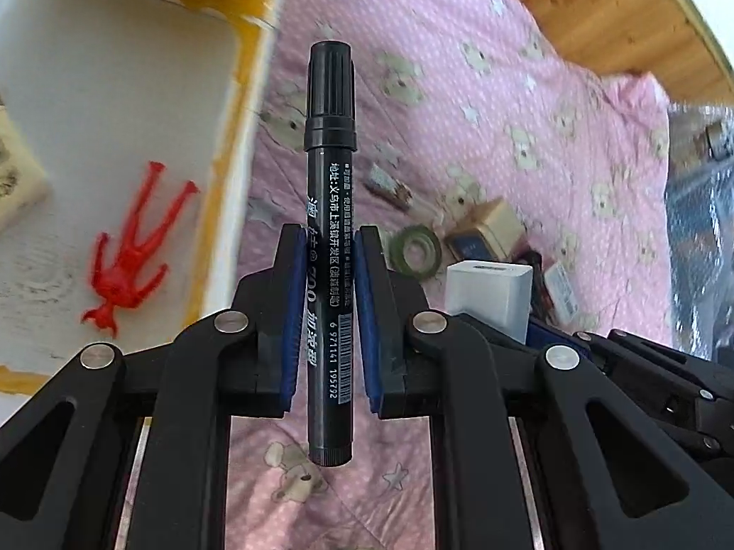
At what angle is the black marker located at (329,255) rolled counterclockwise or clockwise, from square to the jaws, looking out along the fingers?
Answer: 0°
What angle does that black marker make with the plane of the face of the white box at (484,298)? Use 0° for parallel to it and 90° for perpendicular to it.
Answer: 8°
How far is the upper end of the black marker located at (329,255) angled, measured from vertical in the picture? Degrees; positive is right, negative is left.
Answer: 0
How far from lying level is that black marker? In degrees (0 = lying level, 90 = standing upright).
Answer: 10°
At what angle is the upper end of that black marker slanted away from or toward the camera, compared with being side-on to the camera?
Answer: 5° toward
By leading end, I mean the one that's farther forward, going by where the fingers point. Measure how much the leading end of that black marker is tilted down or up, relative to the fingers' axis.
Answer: 61° up
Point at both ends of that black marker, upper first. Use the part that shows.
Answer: (331,41) and (327,465)
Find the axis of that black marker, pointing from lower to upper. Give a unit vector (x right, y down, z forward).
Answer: x=0.00, y=-0.99, z=-0.11
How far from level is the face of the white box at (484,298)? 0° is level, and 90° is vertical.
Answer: 77°
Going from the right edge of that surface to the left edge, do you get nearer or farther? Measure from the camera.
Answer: farther
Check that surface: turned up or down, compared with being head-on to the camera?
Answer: down
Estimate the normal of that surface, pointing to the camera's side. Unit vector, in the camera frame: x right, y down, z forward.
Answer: x=-0.68, y=0.21, z=-0.70
